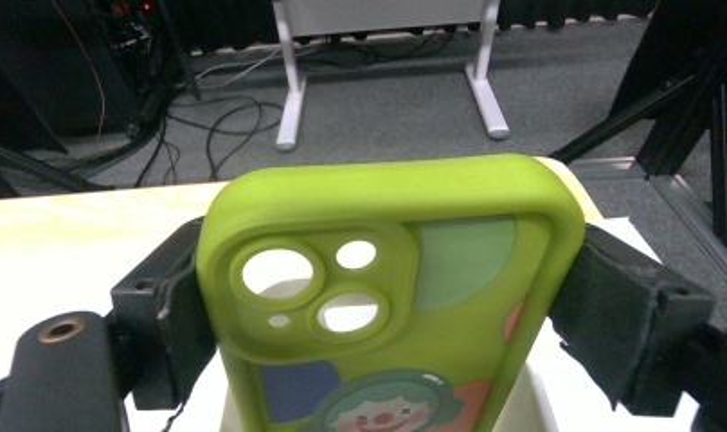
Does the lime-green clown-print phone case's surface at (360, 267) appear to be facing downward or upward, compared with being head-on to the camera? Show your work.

Normal (right, down, forward): x=0.16, y=0.53, z=-0.84
Result: down

